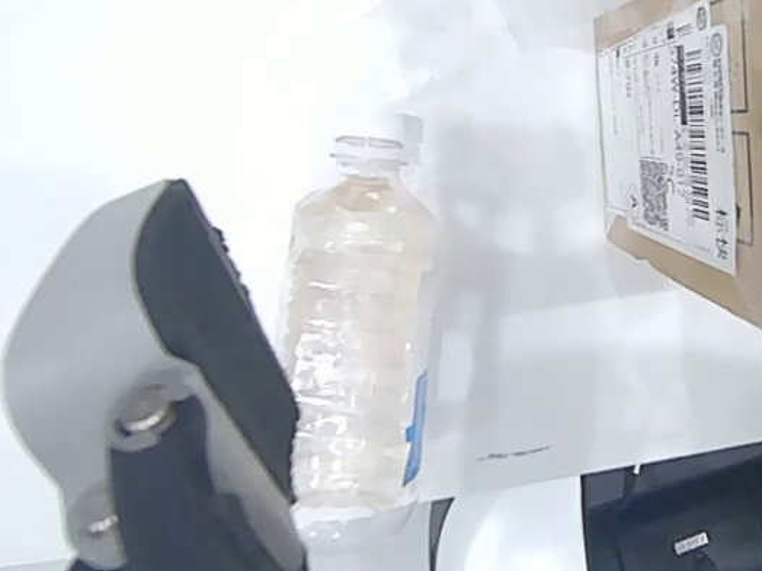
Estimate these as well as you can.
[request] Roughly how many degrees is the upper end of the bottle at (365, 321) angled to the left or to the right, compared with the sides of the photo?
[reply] 0 deg
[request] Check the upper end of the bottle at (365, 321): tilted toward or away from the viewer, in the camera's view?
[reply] Toward
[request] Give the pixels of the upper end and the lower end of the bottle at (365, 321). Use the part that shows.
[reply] (365, 114) and (368, 545)
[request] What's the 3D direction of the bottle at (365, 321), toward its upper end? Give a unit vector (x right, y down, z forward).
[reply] [-0.02, -1.00, -0.09]
